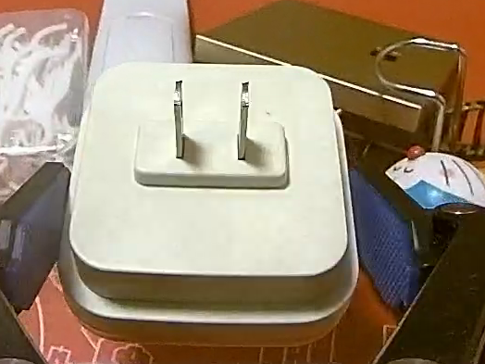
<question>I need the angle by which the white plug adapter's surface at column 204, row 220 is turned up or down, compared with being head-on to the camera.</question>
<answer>33° up.</answer>
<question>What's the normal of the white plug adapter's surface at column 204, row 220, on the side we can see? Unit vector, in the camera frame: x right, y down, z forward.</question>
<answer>(0.03, -0.59, -0.81)</answer>
